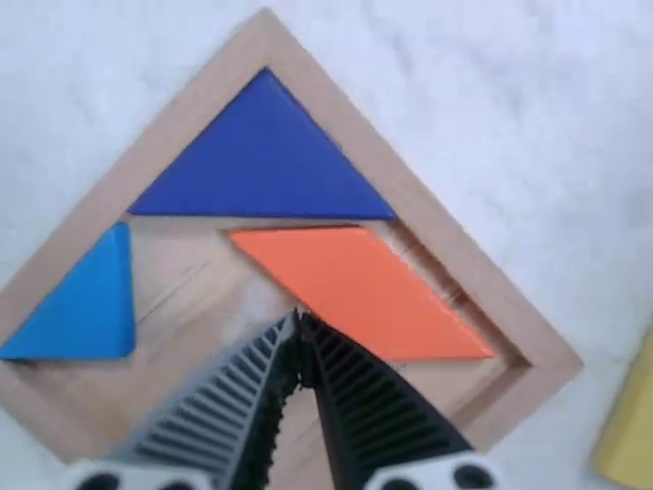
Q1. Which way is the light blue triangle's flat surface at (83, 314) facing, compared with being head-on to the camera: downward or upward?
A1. down

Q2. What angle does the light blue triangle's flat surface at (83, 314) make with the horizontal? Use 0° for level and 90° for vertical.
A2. 0 degrees

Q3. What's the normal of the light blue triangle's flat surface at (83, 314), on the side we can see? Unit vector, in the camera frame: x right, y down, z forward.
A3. [-0.04, 0.14, -0.99]

